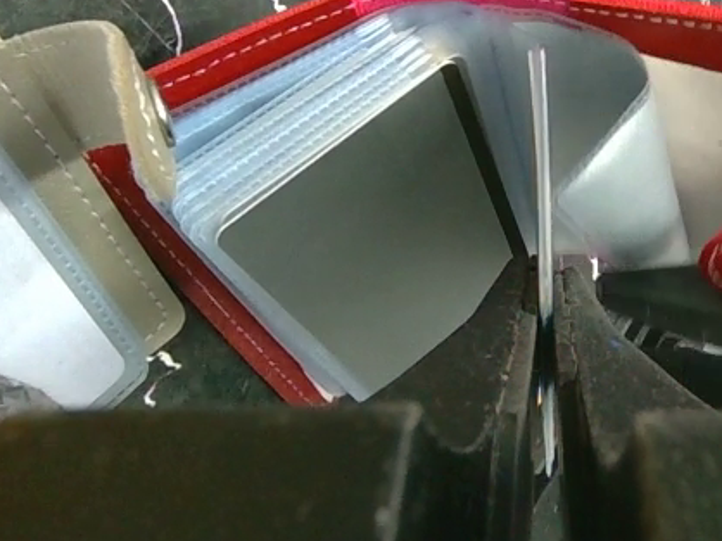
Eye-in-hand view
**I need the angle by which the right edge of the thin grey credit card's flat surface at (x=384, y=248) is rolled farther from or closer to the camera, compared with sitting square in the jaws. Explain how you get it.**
Normal (right, down, forward): (0.54, 0.43, -0.72)
Line between the fingertips: (0.97, 0.02, -0.25)
Result: 45 deg farther

